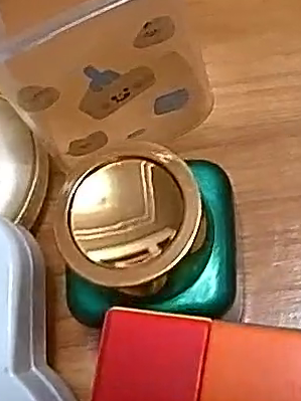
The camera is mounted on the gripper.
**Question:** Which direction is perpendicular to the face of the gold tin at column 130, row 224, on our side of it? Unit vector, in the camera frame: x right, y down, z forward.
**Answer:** (-0.23, -0.36, -0.91)

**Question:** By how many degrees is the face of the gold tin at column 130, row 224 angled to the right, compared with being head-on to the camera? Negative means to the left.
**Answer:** -16

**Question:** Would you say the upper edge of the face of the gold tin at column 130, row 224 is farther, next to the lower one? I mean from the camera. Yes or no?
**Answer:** yes

